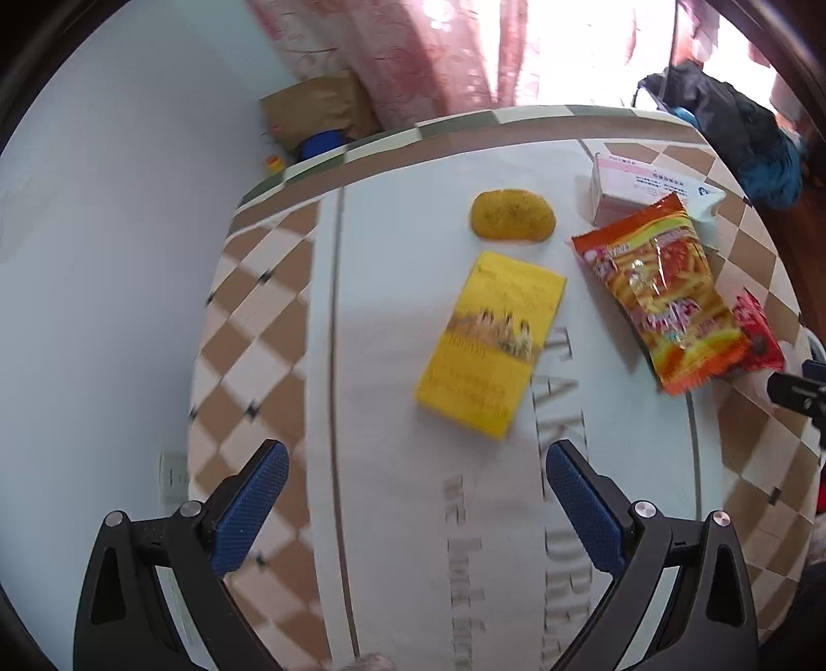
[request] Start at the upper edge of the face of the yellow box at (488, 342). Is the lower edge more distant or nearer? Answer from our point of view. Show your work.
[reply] Normal (right, down, forward): (-0.26, -0.33, -0.91)
Result: nearer
